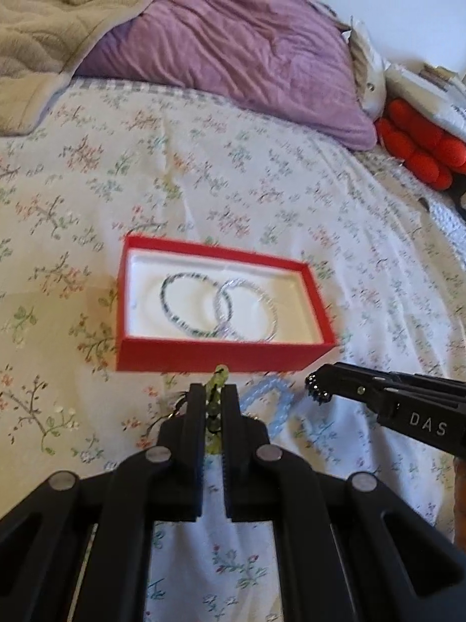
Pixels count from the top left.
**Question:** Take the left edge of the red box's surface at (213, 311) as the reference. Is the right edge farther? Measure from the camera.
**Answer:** yes

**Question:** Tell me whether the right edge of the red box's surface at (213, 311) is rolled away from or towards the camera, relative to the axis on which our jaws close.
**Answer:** away from the camera

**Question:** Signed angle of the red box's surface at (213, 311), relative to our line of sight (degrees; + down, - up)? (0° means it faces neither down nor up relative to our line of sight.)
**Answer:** -32

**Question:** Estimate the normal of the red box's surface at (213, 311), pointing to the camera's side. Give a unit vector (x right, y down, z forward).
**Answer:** x=0.43, y=-0.49, z=-0.75

